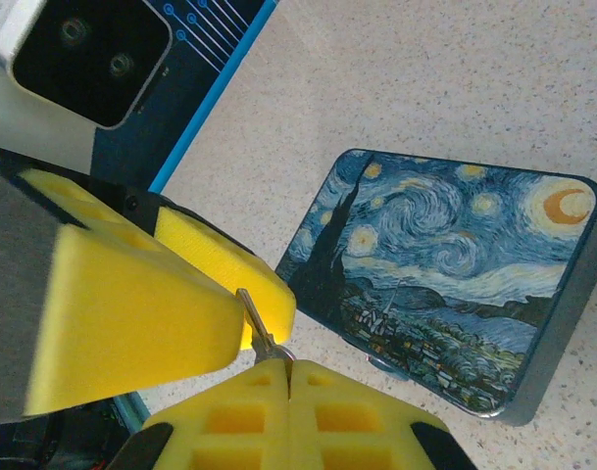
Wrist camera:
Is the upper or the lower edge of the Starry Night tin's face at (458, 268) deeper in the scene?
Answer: upper
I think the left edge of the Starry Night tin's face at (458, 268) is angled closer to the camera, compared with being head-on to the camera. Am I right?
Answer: no
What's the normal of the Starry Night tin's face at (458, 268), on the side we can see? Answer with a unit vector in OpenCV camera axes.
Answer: x=-0.59, y=-0.42, z=-0.69
